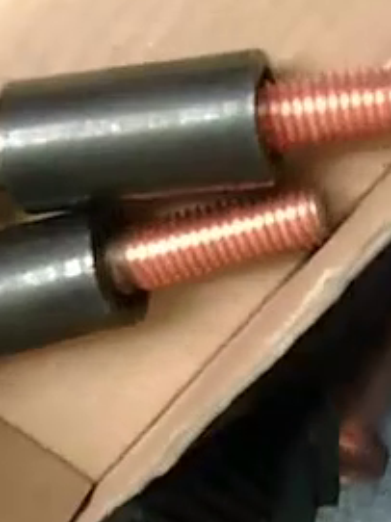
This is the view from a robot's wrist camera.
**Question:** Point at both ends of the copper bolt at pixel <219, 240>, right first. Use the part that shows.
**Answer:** <325, 212> and <108, 270>

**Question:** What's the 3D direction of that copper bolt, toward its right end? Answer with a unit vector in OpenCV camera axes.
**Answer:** (0.94, -0.26, -0.23)

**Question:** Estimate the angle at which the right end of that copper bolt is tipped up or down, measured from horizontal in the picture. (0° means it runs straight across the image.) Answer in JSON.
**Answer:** {"direction": "up", "degrees": 15}

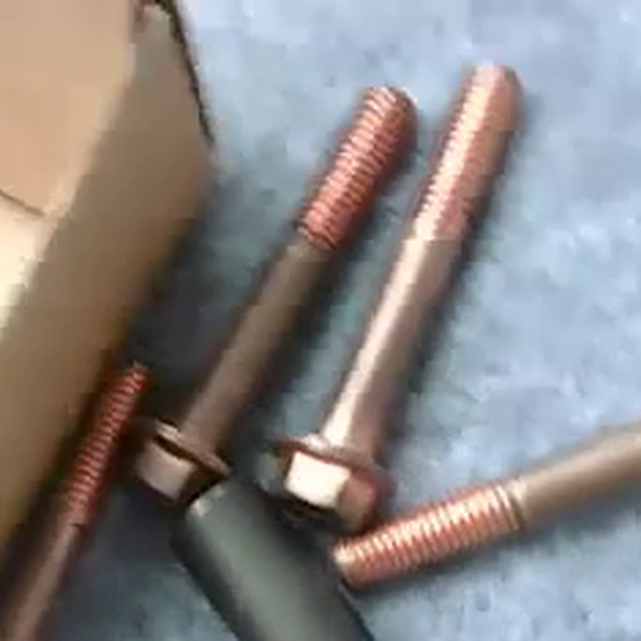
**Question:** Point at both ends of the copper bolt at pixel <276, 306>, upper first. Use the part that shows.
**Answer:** <407, 95> and <160, 493>

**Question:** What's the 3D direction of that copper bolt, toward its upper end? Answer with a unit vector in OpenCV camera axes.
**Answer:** (0.49, -0.81, 0.33)

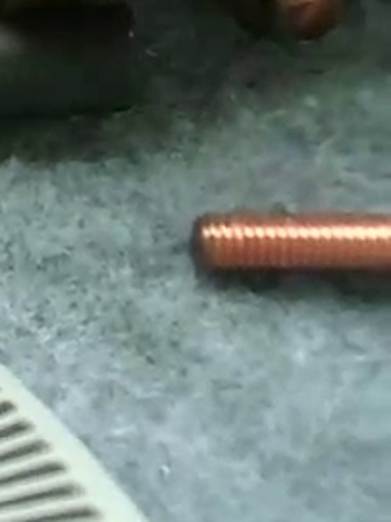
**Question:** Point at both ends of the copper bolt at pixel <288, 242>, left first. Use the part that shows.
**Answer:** <193, 242> and <390, 243>

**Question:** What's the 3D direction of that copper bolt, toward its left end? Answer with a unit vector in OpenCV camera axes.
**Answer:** (-1.00, 0.00, -0.08)

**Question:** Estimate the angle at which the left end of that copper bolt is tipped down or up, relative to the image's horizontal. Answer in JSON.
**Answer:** {"direction": "none", "degrees": 0}

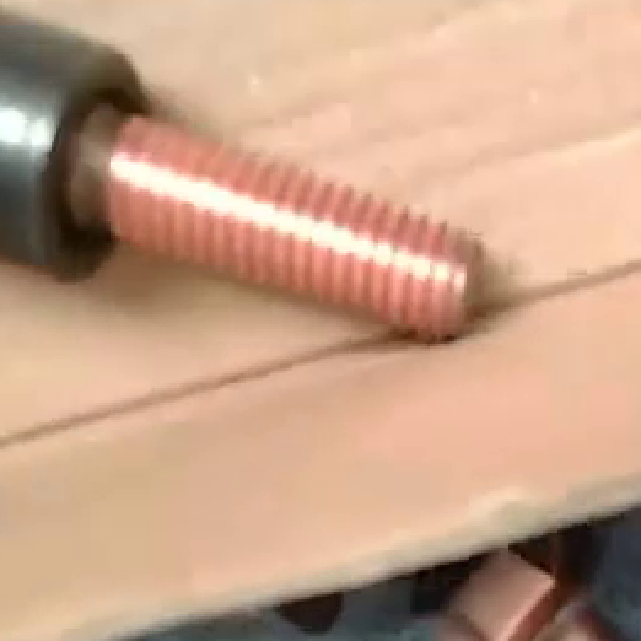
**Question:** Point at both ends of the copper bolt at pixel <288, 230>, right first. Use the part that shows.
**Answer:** <477, 297> and <72, 156>

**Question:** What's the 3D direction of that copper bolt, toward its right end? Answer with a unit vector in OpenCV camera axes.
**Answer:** (0.93, 0.29, -0.24)

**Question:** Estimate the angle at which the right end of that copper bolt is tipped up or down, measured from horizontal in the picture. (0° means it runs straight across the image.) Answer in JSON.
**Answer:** {"direction": "down", "degrees": 19}

